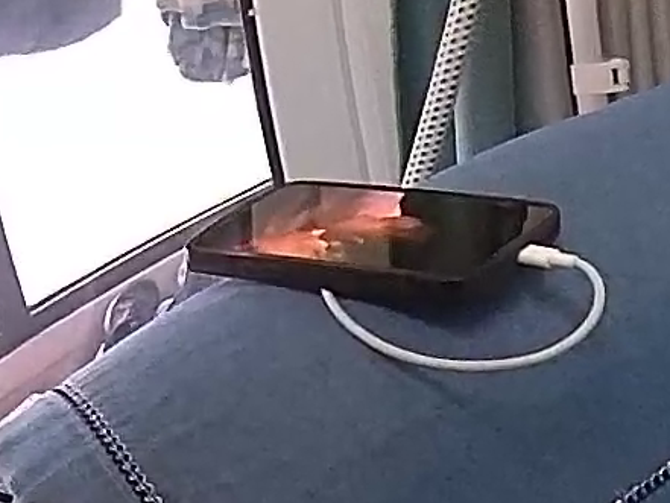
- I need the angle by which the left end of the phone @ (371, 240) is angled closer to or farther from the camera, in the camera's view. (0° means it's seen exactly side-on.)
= Farther from the camera by 36°
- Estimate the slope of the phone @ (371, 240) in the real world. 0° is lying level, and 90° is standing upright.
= 7°
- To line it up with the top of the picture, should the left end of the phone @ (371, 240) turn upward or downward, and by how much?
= Turn it downward by 4°
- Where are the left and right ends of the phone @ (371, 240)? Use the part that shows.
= (190, 233) and (553, 256)
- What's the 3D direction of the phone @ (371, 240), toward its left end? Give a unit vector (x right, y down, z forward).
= [-0.80, -0.09, 0.60]
